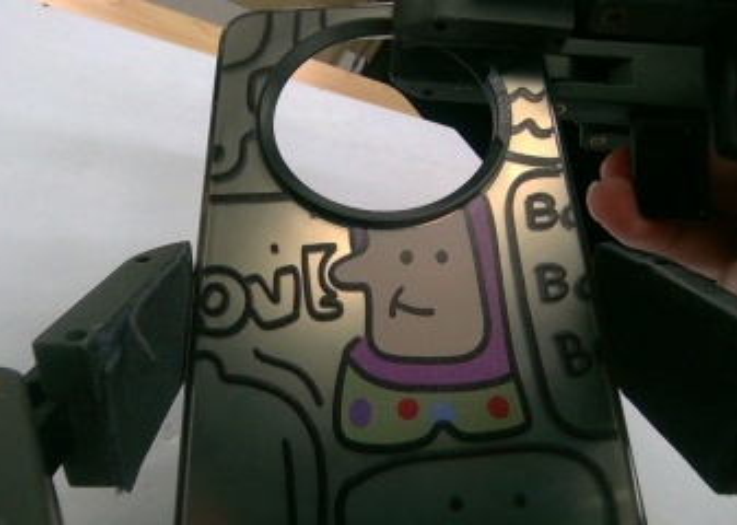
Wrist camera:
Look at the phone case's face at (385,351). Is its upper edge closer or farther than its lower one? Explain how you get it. Normal (right, down, forward): [-0.01, -0.33, -0.94]
Result: Farther.
